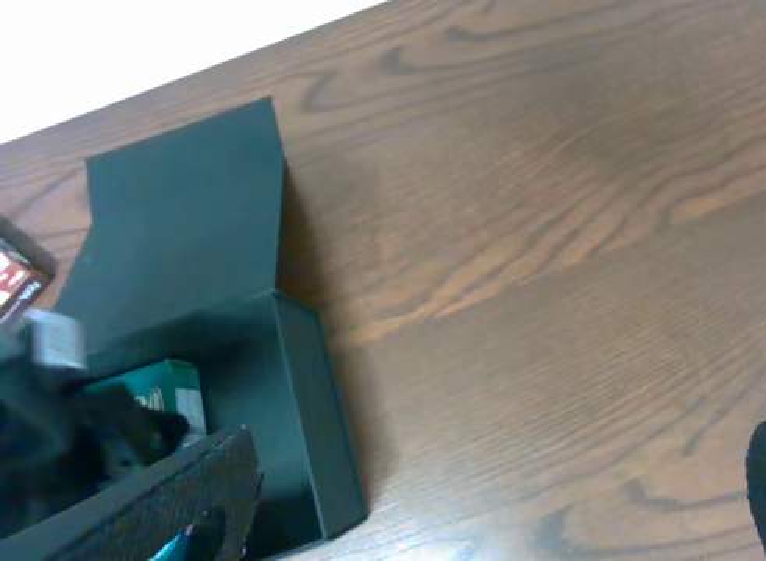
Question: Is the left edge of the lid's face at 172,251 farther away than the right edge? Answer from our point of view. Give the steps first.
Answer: Normal (right, down, forward): (-0.36, -0.64, -0.68)
Result: yes

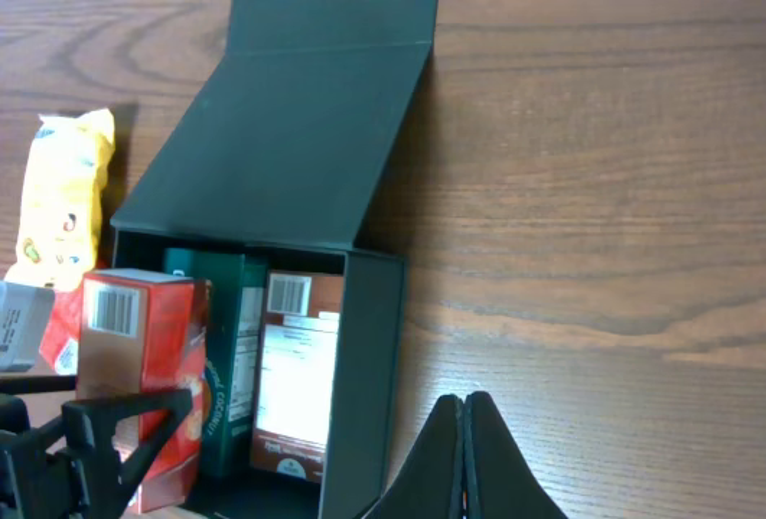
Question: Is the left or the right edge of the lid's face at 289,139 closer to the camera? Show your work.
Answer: Normal (right, down, forward): (-0.35, -0.49, -0.80)
Result: right

